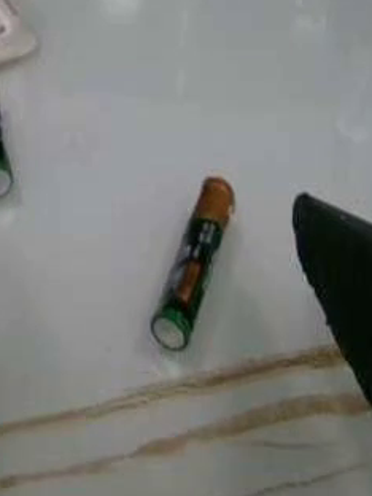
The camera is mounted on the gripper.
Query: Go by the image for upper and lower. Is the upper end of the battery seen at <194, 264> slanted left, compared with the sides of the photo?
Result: No.
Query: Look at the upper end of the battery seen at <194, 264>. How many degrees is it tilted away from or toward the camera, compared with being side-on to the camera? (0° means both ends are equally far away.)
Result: 43 degrees away from the camera.
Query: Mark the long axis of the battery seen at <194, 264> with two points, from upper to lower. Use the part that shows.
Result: <222, 177> and <166, 349>
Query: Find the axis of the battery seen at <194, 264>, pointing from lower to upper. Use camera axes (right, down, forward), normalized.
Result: x=0.30, y=-0.66, z=0.68
